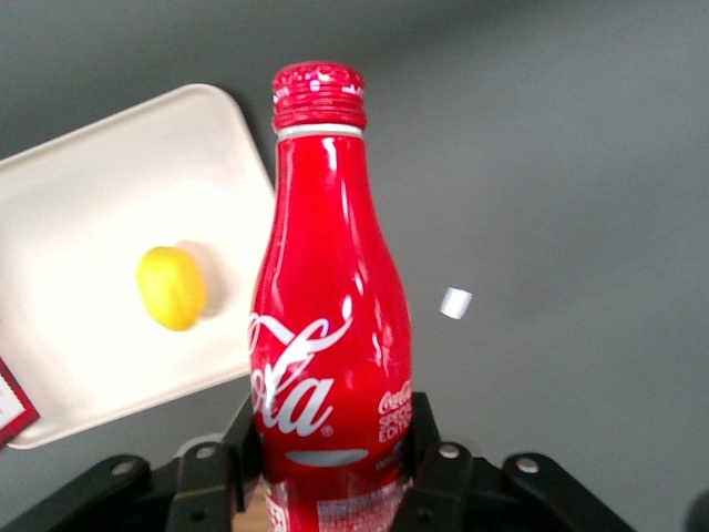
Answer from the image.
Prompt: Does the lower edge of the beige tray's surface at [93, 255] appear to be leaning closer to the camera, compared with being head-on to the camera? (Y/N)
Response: N

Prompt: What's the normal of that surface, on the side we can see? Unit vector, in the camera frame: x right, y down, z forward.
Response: (0.02, 0.26, -0.97)

